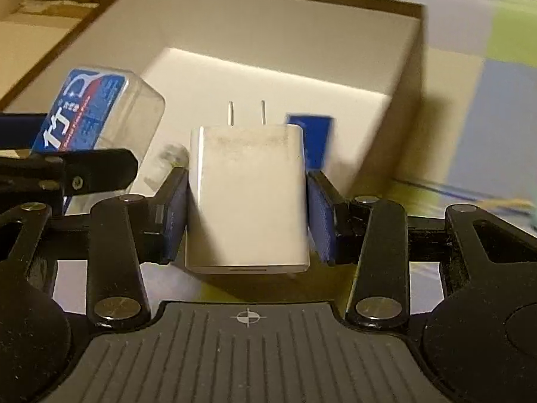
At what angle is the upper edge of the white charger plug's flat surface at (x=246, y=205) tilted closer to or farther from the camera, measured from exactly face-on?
Farther from the camera by 14 degrees

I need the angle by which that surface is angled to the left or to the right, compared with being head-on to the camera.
To the left by 3 degrees

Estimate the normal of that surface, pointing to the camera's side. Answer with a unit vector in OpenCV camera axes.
x=-0.01, y=-0.24, z=-0.97

